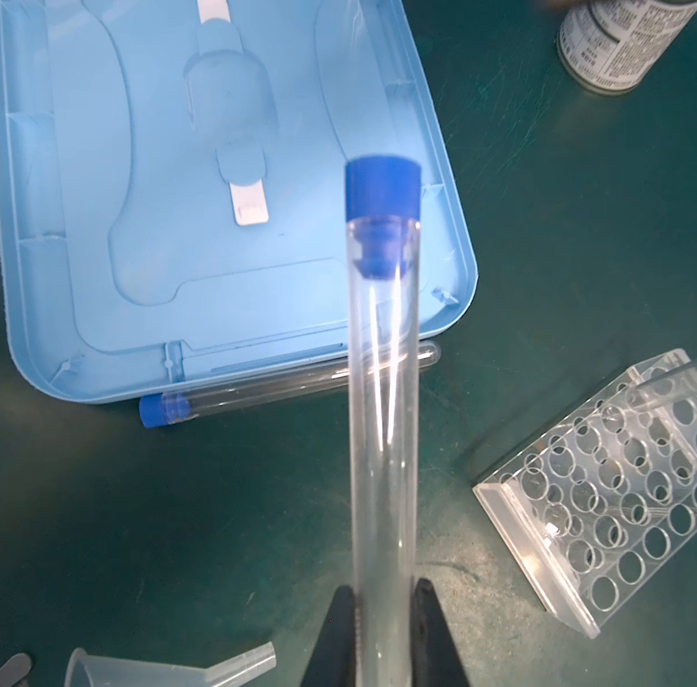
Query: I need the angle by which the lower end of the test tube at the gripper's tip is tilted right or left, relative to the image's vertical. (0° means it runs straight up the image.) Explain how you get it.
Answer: Ends: lower <382, 686>; upper <379, 156>
Result: 0°
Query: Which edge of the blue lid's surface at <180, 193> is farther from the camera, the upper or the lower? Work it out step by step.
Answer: Normal (right, down, forward): x=0.07, y=-0.29, z=-0.95
Result: upper
